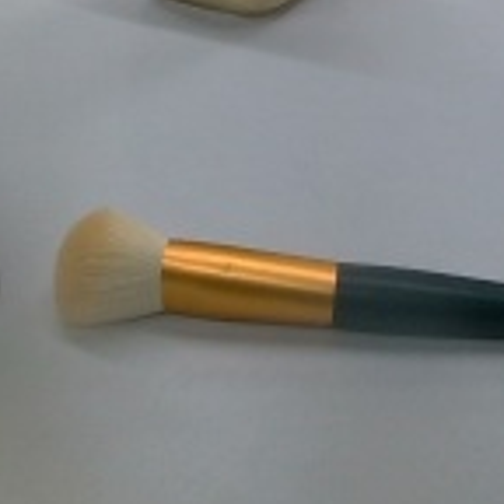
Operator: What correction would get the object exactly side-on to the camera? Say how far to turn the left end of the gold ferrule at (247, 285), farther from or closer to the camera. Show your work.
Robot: Ends: left (160, 270); right (333, 300)
Axis, right to left (right, down, forward): [-0.98, -0.17, 0.07]
Result: turn it 4° closer to the camera
